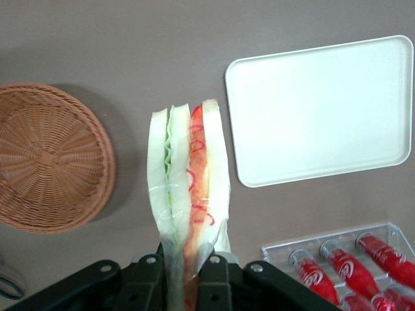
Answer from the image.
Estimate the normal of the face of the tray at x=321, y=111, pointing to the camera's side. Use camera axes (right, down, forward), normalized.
[0.02, 0.20, -0.98]
